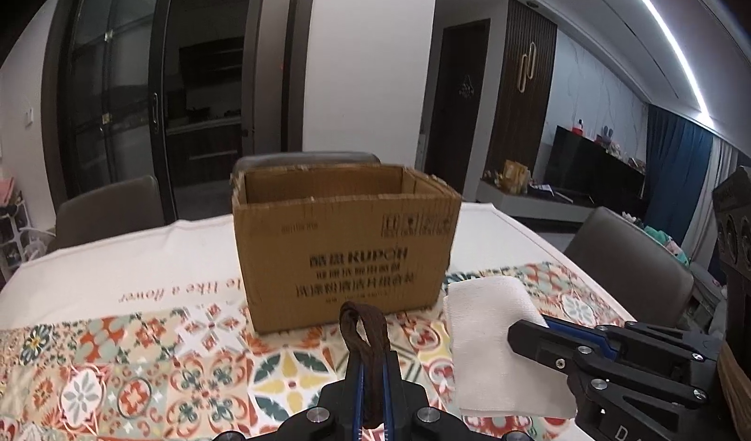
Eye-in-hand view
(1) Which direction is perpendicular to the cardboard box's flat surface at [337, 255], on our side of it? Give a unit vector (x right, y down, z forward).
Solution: (0.33, 0.40, -0.85)
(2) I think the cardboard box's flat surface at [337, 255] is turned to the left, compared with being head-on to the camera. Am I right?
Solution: No.
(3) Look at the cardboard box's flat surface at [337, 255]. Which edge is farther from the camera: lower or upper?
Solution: The lower edge.
